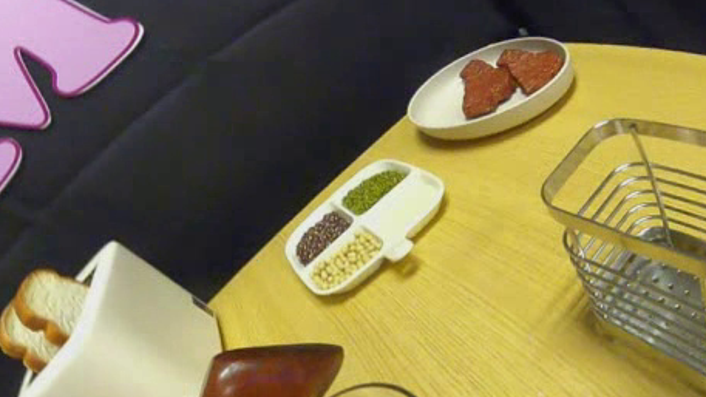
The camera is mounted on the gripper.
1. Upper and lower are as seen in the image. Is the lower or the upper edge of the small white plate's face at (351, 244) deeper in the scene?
the upper edge
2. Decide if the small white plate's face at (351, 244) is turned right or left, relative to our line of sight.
left
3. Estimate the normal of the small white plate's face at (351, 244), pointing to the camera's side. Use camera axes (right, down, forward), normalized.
(-0.65, -0.65, -0.40)
